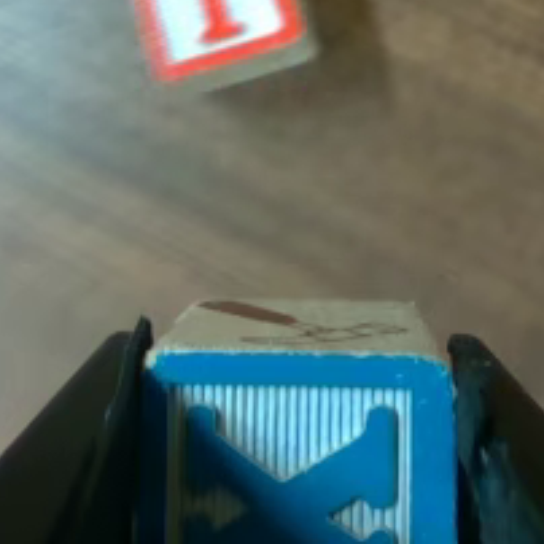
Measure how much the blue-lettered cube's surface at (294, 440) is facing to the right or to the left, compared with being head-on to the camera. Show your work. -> Normal (right, down, forward): [-0.06, 0.20, -0.98]
Result: Left by 2 degrees
